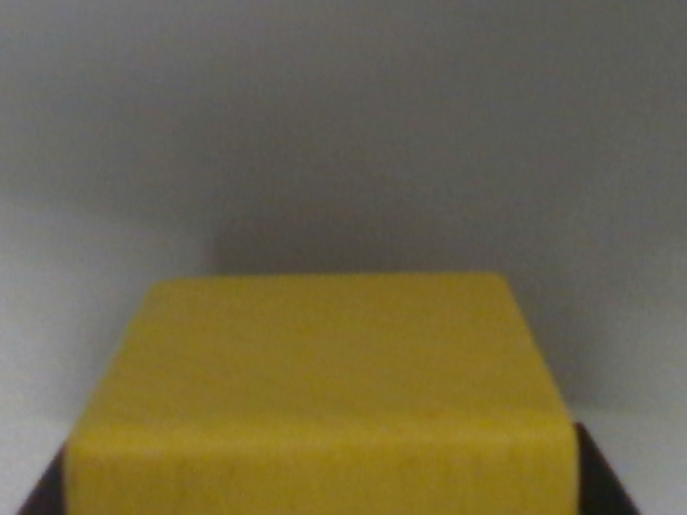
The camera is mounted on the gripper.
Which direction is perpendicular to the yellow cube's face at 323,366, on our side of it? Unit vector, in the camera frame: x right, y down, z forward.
x=0.00, y=-0.96, z=-0.29
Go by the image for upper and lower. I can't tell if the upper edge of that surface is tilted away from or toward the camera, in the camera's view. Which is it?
Away from the camera.
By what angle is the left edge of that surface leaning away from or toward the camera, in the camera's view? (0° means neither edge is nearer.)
0 deg.
